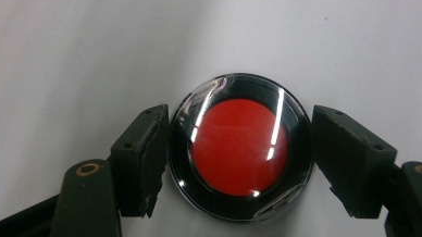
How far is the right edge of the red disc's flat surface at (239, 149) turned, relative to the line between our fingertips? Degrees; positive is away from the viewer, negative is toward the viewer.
1
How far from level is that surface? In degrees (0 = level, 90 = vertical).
1°.
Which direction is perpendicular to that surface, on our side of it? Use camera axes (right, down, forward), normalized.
x=-0.02, y=-0.10, z=-0.99
